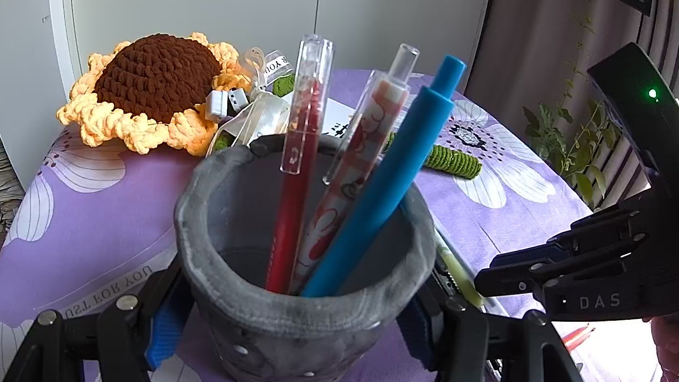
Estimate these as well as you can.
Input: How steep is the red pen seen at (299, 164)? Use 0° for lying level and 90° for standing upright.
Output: 54°.
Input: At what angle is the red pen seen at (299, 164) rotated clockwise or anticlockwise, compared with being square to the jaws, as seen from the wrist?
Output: 9° clockwise.
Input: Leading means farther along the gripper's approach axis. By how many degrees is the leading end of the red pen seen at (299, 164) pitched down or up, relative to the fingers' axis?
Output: 75° up.
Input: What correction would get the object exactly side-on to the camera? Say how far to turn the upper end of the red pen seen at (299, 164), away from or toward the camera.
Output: 0°.
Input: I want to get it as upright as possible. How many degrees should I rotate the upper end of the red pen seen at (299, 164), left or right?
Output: Turn it 4° left.
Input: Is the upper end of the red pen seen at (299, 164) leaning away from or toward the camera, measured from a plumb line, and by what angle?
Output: 36° away.
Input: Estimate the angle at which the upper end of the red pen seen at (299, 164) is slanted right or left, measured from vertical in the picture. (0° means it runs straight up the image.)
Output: 9° right.
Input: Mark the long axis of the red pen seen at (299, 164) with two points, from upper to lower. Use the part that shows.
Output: (319, 35) and (278, 293)
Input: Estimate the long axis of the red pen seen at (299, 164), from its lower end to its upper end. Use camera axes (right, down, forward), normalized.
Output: [0.16, -0.98, -0.07]
